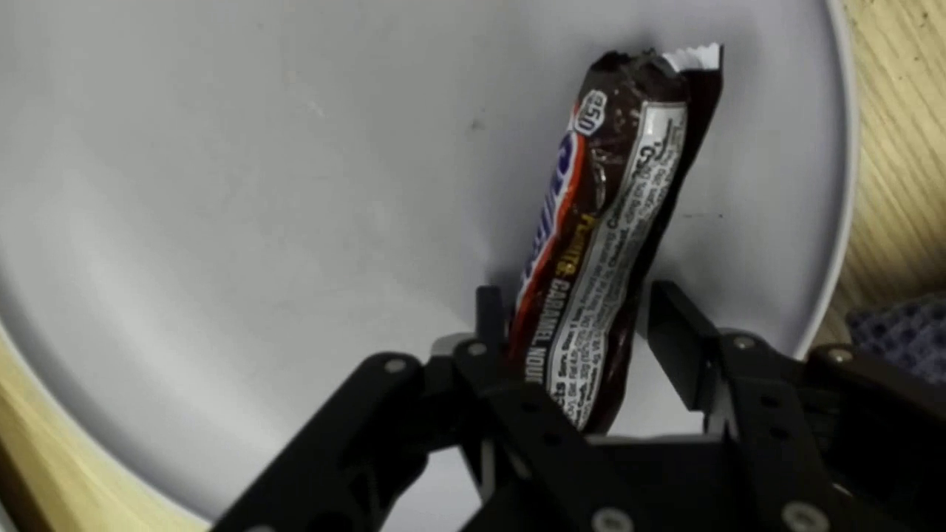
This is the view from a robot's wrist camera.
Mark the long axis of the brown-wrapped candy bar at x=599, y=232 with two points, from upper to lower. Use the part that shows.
x=659, y=33 and x=543, y=416

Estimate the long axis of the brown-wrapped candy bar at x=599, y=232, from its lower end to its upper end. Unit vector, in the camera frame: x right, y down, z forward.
(0.20, -0.90, -0.38)

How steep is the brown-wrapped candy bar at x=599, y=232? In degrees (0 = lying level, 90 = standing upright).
2°

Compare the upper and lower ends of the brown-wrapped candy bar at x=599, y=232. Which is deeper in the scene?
Lower

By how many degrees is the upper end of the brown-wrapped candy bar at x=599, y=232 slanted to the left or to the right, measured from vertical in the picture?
17° right

